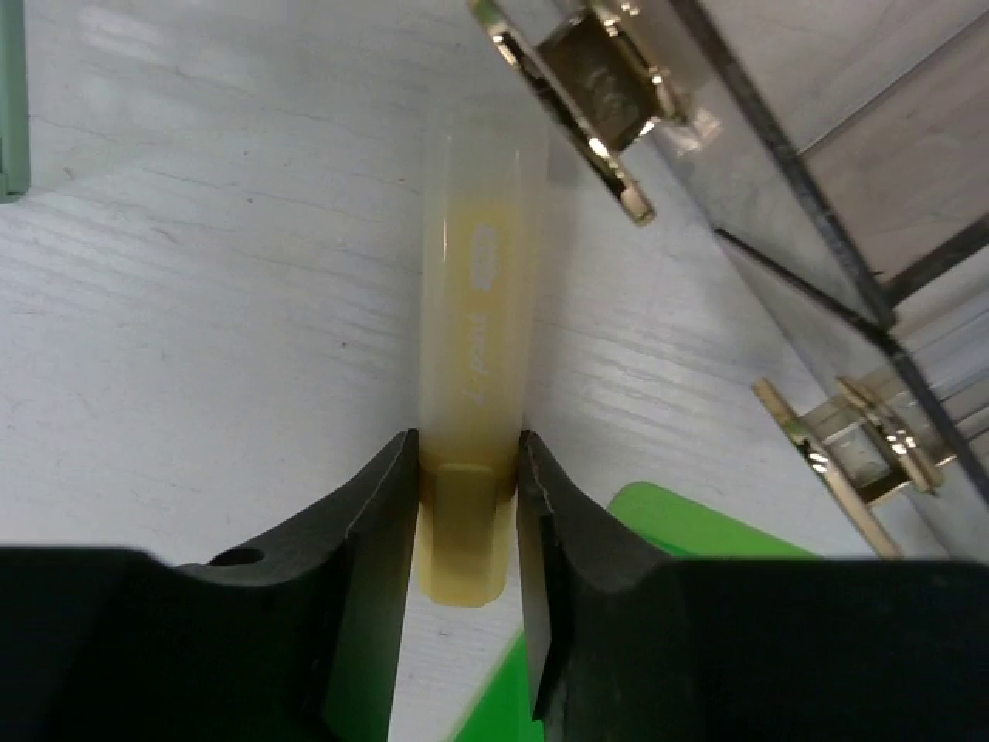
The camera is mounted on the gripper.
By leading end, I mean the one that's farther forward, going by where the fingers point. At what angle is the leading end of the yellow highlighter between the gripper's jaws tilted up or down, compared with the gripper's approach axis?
57 degrees up
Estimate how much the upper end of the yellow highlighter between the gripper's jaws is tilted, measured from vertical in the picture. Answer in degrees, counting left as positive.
-2
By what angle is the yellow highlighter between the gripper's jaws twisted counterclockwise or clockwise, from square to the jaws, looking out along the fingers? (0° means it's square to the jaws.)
3 degrees clockwise
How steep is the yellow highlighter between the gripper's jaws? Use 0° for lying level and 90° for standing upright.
6 degrees
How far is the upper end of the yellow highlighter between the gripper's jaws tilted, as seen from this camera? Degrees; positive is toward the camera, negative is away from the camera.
19
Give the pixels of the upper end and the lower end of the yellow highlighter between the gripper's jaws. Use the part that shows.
[480, 96] and [463, 604]
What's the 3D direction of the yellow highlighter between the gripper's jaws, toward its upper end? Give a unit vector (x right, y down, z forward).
x=0.04, y=-0.95, z=-0.30
